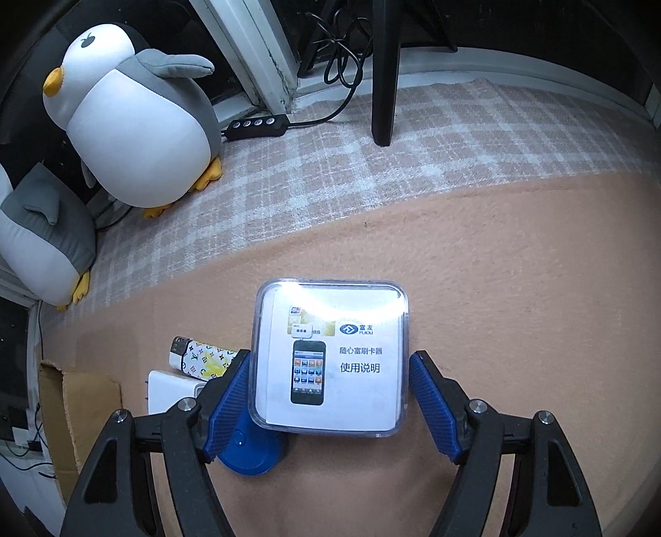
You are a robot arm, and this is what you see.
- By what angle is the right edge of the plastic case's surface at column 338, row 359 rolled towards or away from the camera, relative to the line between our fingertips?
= 5 deg towards the camera
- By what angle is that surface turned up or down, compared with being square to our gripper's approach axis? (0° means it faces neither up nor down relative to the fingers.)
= 31 deg up
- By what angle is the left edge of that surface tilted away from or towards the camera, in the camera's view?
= 3 deg away from the camera
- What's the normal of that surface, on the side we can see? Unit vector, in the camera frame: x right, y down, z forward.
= (-0.09, -0.35, -0.93)
